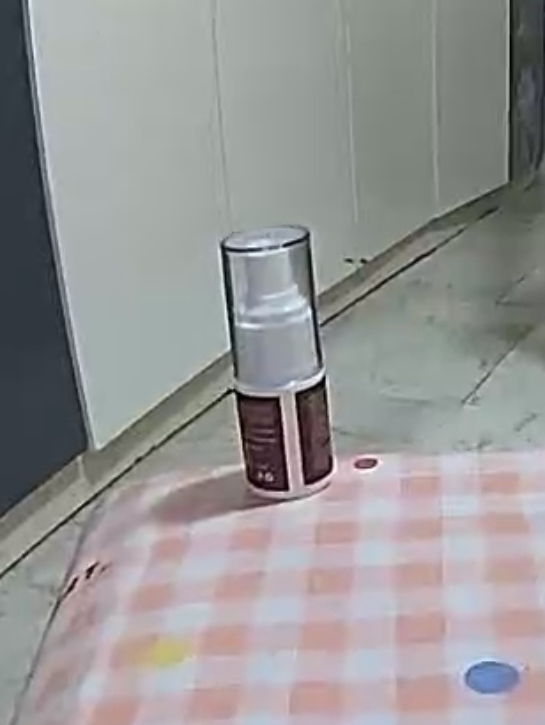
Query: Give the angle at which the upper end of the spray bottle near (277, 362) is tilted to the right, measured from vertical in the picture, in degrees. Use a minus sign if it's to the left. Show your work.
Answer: Ends: upper (265, 229); lower (290, 496)
Result: -5
